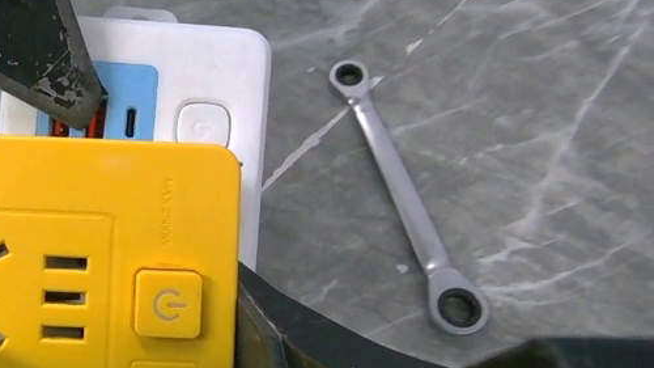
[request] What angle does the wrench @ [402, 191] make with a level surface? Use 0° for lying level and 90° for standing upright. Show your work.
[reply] Ends: upper [339, 62]; lower [470, 333]
Axis, lower to upper (right, down, forward): x=-0.34, y=-0.87, z=0.35
Up: x=0.08, y=-0.40, z=-0.91
Result: 0 degrees
